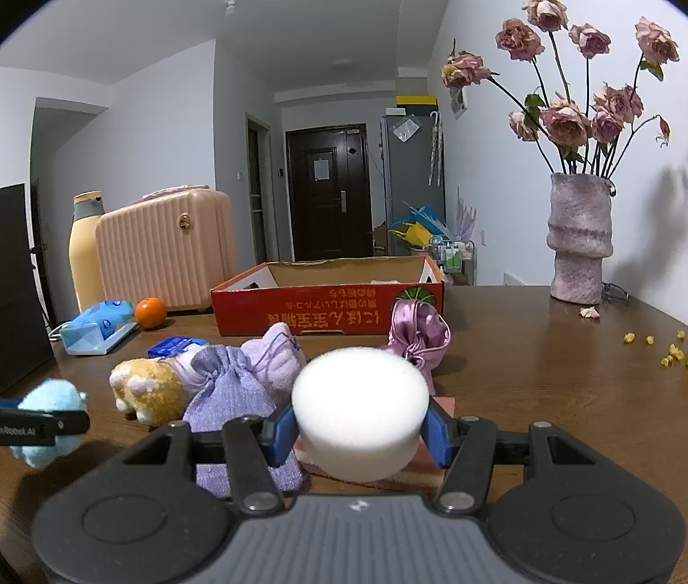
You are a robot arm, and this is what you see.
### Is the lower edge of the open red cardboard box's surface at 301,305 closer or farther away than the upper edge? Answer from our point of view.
Farther away.

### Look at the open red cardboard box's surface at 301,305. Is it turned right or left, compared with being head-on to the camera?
Left.

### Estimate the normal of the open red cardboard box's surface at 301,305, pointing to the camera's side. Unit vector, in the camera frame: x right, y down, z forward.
[-0.14, 0.30, -0.94]

